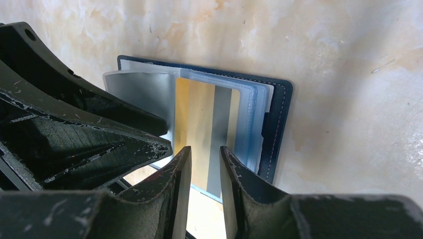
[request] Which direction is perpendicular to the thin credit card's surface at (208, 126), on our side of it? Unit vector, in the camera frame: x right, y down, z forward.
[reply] [-0.56, 0.20, -0.80]
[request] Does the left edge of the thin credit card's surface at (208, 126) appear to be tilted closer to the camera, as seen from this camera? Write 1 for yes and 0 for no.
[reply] 0
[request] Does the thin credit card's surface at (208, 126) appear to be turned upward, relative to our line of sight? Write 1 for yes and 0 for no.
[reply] 0
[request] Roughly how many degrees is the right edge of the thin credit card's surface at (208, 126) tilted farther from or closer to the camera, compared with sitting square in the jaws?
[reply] Closer by 35°
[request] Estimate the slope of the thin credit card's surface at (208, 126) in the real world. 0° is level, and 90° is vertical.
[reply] 1°
